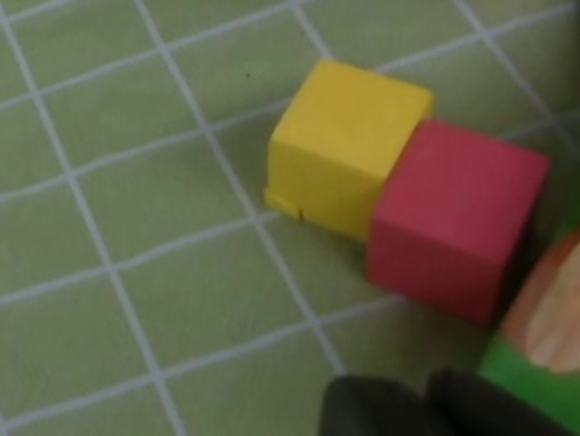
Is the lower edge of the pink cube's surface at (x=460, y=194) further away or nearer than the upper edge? nearer
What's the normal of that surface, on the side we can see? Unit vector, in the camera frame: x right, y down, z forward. [0.00, -0.53, -0.85]
